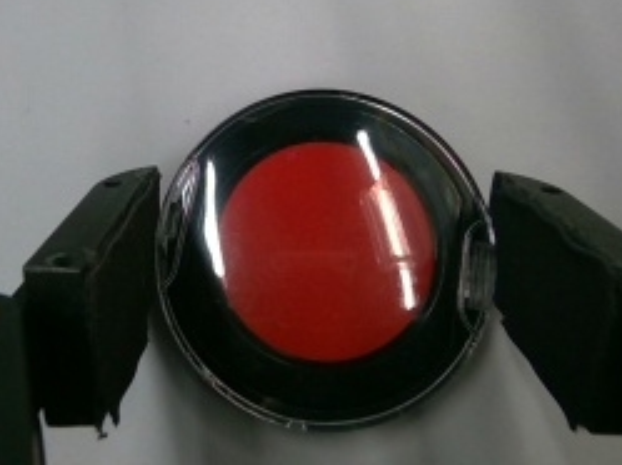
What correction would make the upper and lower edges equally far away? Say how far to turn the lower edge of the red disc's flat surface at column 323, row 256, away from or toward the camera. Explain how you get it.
Normal (right, down, forward): [0.08, -0.14, -0.99]
Result: Turn it away from the camera by 6°.

